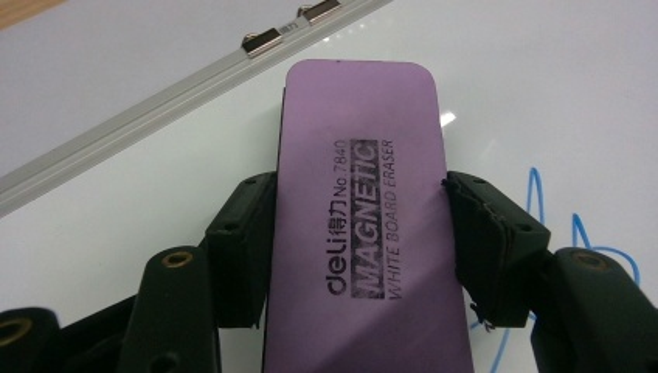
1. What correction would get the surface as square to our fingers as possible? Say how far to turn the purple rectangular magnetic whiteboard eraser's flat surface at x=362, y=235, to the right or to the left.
Turn it 2 degrees to the left.
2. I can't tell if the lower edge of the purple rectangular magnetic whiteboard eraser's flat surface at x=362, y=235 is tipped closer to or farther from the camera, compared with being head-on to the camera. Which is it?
Closer to the camera.
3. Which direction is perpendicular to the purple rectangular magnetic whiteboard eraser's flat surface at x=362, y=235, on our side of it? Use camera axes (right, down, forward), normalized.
x=0.03, y=-0.37, z=-0.93
